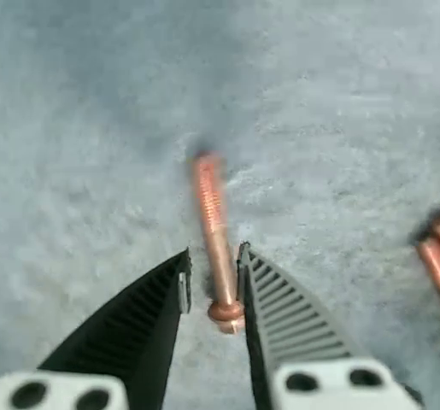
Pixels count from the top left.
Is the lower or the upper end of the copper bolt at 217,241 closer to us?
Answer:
The upper end.
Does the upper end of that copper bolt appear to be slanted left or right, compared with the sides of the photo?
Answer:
Left.
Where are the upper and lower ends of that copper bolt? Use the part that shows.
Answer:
202,154 and 232,333
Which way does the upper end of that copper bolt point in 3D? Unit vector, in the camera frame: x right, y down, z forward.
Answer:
[-0.15, -0.94, -0.32]
